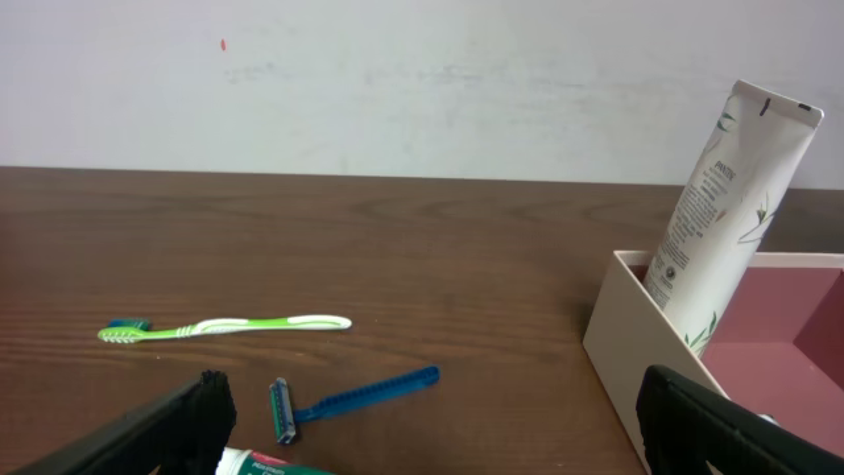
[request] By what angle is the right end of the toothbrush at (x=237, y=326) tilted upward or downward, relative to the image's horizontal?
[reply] Up by 4°.
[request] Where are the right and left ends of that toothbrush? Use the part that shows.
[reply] (x=351, y=319) and (x=98, y=335)
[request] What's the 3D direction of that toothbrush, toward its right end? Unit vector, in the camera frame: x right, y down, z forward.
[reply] x=0.99, y=-0.03, z=0.17
